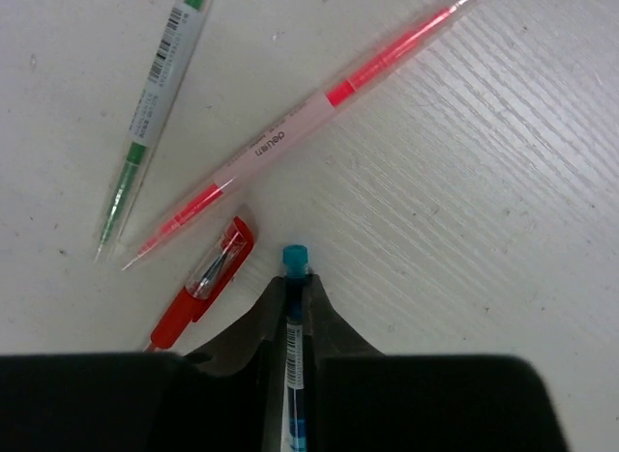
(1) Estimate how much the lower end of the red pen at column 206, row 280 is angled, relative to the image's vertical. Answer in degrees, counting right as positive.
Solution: -37
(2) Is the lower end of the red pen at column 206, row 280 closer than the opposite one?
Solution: No
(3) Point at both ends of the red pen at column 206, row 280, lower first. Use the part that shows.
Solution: column 151, row 354 and column 256, row 214
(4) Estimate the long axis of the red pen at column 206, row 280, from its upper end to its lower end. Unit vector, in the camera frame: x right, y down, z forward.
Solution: [-0.61, 0.75, 0.24]
